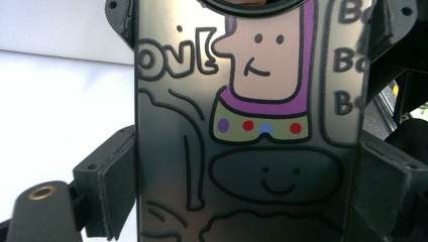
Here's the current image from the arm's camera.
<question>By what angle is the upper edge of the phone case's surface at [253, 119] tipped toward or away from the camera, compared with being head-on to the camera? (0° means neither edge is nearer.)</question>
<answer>7 deg toward the camera.</answer>
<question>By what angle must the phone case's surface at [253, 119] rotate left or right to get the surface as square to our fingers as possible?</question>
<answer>Turn it 4 deg right.</answer>
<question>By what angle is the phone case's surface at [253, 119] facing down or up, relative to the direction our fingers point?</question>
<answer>10 deg up.</answer>
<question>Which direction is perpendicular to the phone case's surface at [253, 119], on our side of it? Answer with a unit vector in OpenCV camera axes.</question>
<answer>(-0.06, 0.13, -0.99)</answer>
